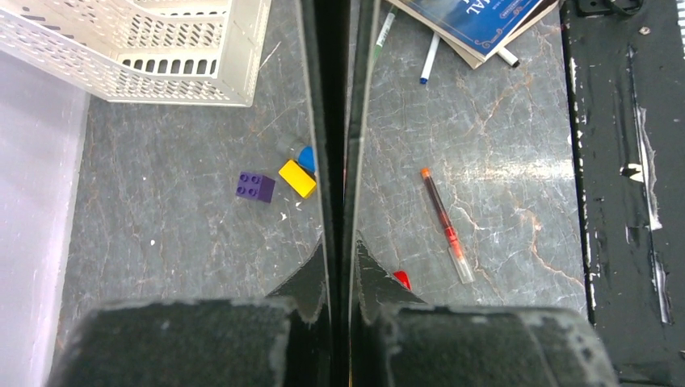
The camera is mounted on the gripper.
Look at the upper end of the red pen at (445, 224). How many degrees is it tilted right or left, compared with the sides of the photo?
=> 21 degrees left.
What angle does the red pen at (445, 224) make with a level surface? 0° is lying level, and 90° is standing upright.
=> 1 degree.
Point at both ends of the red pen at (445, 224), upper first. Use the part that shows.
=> (424, 168) and (468, 283)
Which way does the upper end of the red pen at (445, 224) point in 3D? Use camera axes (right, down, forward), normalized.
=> (-0.30, -0.92, 0.25)
